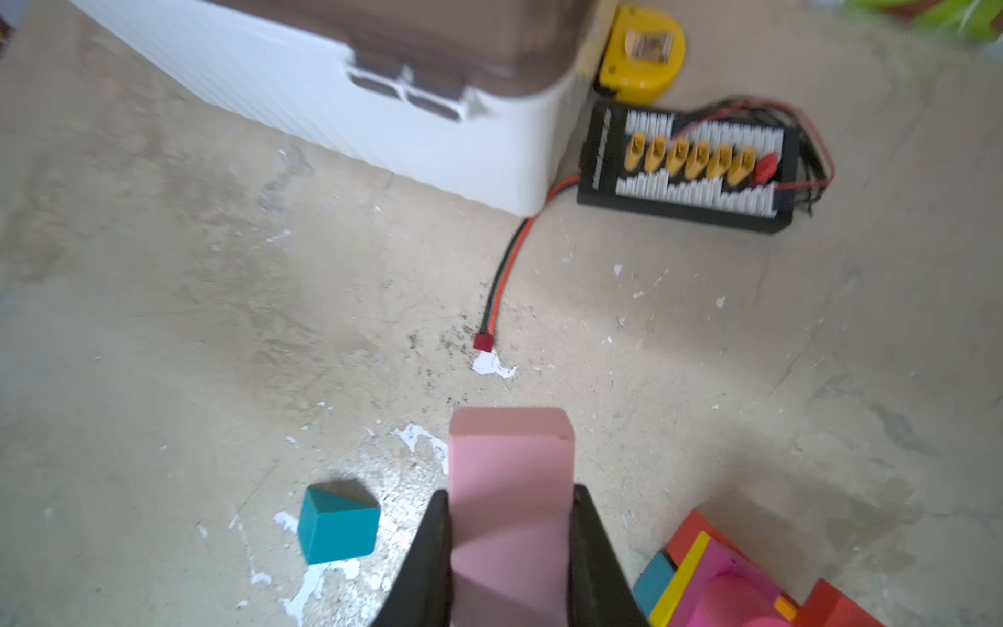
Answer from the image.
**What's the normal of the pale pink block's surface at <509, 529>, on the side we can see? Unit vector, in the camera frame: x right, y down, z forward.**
(0.04, 0.05, -1.00)

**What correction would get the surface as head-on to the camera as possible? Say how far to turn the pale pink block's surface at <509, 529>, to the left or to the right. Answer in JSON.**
{"turn": "left", "degrees": 4}

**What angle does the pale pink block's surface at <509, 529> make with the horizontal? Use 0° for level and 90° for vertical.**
14°.

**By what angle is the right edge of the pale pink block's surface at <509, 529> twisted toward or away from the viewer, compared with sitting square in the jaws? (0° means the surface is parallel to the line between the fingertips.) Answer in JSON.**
{"direction": "away", "degrees": 1}

